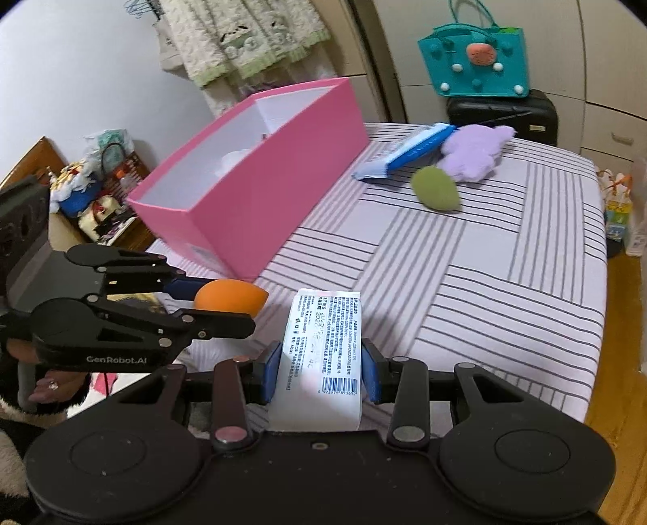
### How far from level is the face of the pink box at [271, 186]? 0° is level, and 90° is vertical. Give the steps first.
Normal (right, down, forward): [0.79, 0.24, -0.56]
Up: [-0.32, -0.64, -0.70]
Result: 89°

